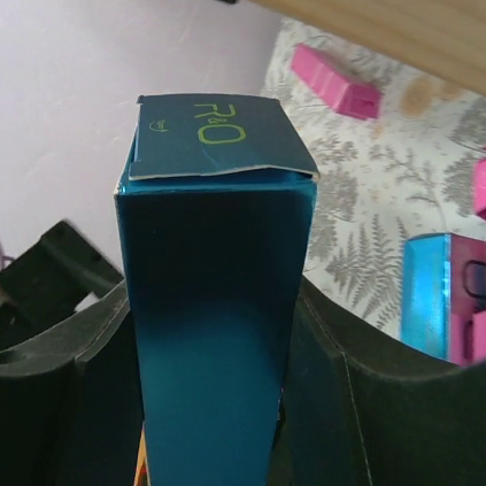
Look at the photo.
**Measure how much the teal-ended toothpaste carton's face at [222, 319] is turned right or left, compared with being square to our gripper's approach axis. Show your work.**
Normal (right, down, forward): [0.15, 0.59, -0.80]
Fingers: [-0.03, -0.80, 0.60]
Result: 7 degrees right.

